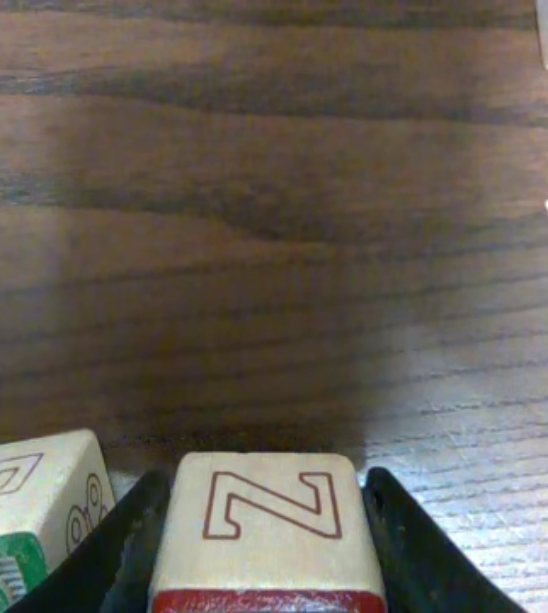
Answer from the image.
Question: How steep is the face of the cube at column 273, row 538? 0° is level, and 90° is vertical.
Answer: 82°.

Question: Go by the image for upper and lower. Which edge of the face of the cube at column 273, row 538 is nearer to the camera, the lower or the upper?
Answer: The lower edge.

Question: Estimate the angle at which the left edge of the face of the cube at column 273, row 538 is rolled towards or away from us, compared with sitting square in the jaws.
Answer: 0°.

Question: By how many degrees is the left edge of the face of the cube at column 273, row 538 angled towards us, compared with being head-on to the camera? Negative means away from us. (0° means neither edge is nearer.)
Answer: 2

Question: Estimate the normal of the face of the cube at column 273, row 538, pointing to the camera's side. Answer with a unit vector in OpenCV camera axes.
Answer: [0.02, -0.94, -0.35]

